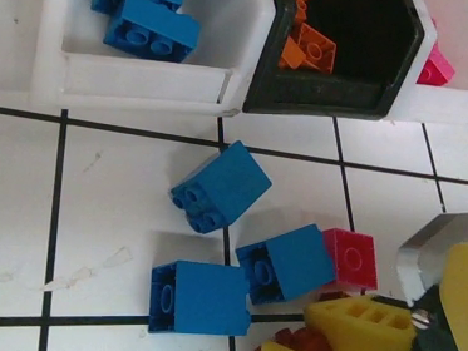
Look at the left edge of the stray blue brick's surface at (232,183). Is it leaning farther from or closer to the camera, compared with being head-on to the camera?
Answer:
closer
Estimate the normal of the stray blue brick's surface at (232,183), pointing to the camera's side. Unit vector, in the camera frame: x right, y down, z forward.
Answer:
x=0.51, y=-0.25, z=-0.82
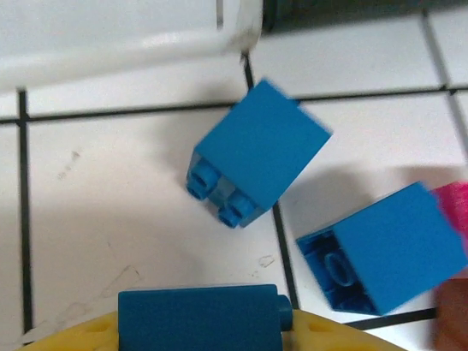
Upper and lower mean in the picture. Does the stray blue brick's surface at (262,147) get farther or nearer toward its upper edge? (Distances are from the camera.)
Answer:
farther
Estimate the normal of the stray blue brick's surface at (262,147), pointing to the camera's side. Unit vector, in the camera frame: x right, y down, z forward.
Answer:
x=0.21, y=-0.32, z=-0.92
